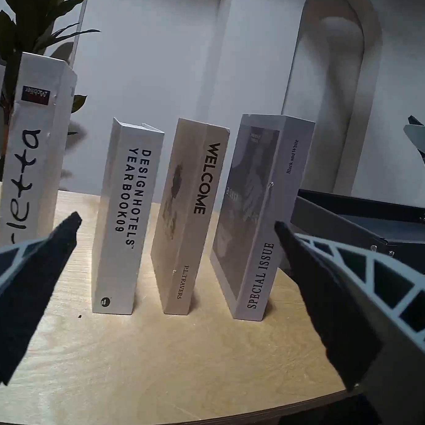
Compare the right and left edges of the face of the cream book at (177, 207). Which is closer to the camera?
Right
